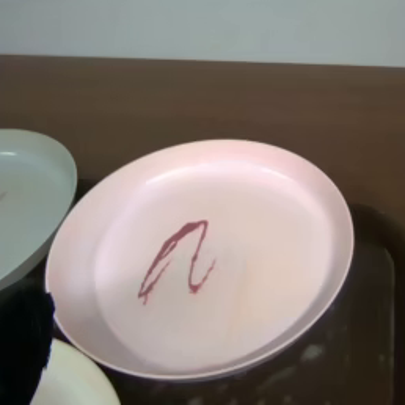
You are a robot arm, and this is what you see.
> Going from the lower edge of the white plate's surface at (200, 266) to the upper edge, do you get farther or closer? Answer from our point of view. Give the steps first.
Normal (right, down, forward): (-0.12, -0.69, -0.71)
Result: Farther.
